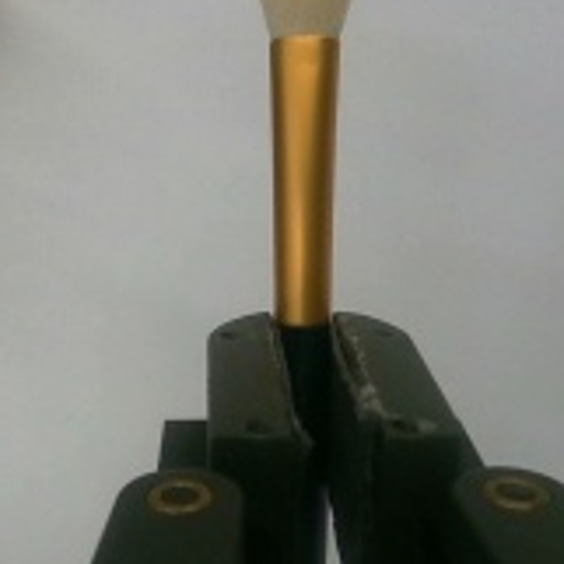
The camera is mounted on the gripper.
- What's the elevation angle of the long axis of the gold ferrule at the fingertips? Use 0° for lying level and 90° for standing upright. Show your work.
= Ends: upper <310, 36>; lower <299, 324>
Axis, lower to upper (right, down, forward): (0.03, -0.99, -0.16)
Up: (-0.19, -0.40, -0.89)
Result: 33 deg
